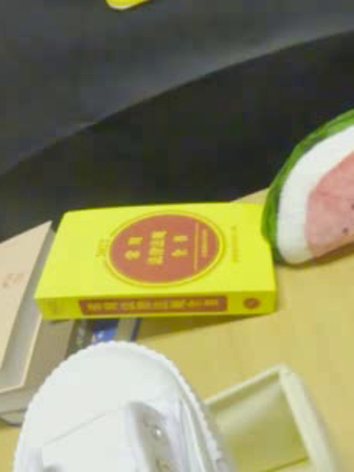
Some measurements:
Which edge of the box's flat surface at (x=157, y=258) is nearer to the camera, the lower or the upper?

The lower edge

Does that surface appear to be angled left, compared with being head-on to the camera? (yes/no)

Yes

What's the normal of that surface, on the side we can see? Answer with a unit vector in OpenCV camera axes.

(-0.09, -0.74, -0.67)

